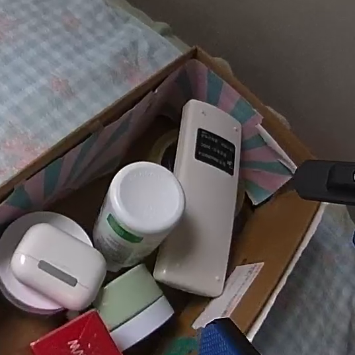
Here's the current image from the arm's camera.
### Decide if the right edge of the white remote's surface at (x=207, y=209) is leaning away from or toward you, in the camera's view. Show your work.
Normal (right, down, forward): [0.48, -0.30, -0.83]
Result: away from me

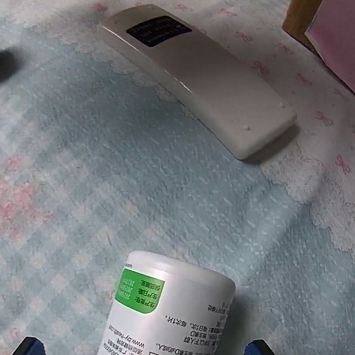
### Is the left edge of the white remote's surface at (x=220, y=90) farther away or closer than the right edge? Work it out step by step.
Normal (right, down, forward): [0.08, -0.36, -0.93]
Result: closer

